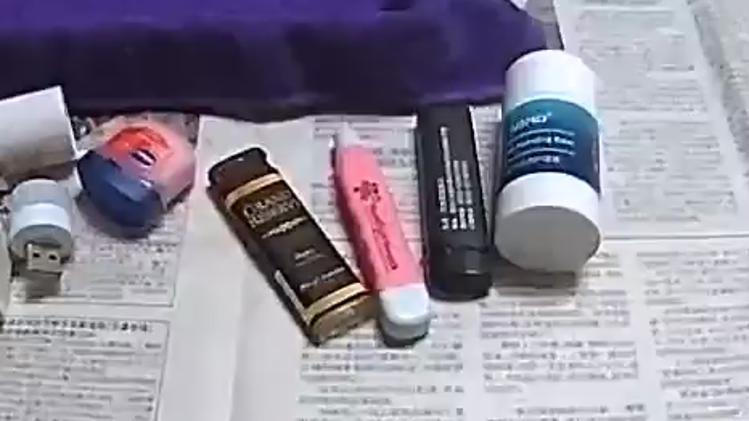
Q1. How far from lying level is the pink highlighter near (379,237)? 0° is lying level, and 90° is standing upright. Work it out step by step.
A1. Ends: upper (341,133); lower (416,340)
Axis, lower to upper (right, down, forward): [-0.28, -0.75, 0.59]
Up: [0.01, -0.63, -0.78]
Result: 1 degree

